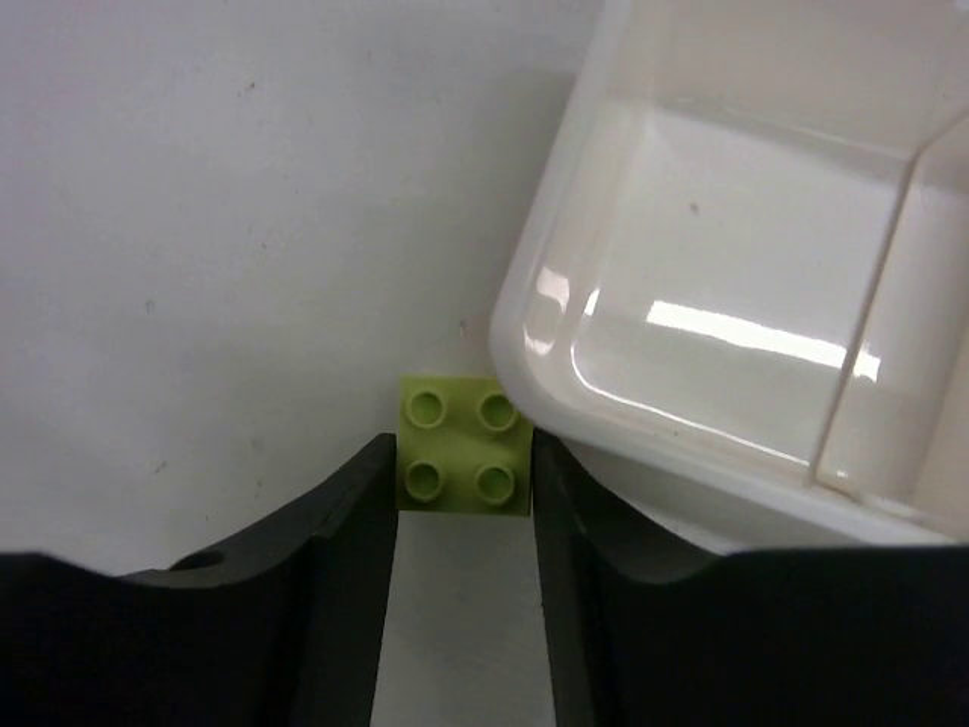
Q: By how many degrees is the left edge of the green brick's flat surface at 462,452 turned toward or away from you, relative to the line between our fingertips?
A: 2 degrees away from me.
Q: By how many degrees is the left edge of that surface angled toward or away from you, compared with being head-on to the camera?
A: 5 degrees away from me.
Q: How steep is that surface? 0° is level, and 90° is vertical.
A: 4 degrees.
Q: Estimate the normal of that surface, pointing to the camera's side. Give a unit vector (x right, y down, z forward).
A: (-0.05, -0.09, -0.99)
